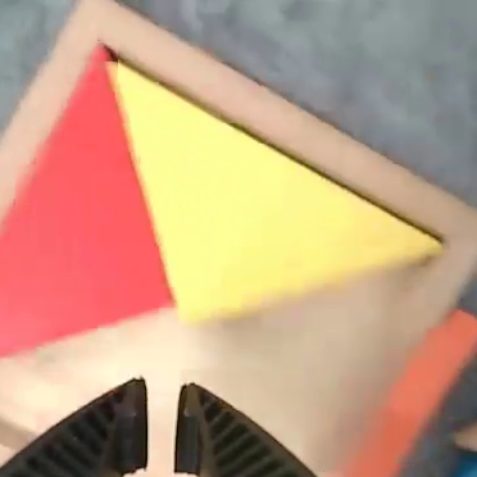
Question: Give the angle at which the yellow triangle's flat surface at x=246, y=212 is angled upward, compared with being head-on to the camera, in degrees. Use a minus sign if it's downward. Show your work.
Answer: Normal (right, down, forward): [0.06, -0.04, -1.00]
Result: 5

